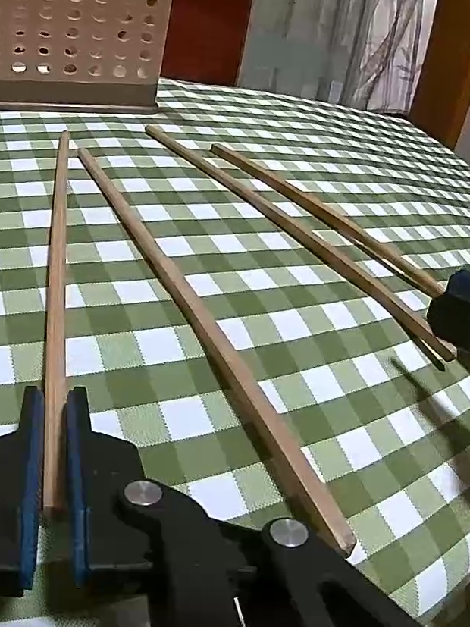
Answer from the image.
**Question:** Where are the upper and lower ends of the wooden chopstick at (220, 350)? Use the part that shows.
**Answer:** (77, 149) and (343, 558)

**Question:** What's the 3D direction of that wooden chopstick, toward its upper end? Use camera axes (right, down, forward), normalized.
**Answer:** [-0.50, -0.66, 0.55]

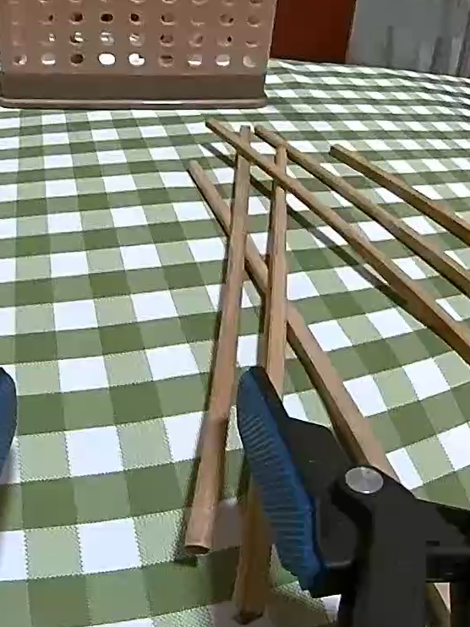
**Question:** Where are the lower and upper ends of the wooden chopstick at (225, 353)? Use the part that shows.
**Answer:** (195, 555) and (243, 148)

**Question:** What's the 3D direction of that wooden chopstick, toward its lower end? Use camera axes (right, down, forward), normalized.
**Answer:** [-0.06, 0.69, -0.72]

